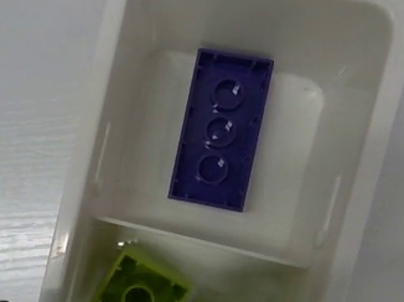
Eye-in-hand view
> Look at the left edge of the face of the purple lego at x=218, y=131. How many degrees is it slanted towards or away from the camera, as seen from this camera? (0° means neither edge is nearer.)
towards the camera by 7 degrees
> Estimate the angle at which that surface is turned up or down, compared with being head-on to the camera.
up by 10 degrees
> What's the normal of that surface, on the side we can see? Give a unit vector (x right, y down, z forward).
(0.08, -0.14, -0.99)
